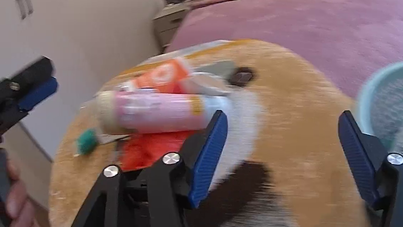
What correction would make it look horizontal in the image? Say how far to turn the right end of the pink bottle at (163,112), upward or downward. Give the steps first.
Ends: right (231,110); left (96,111)
Result: 0°

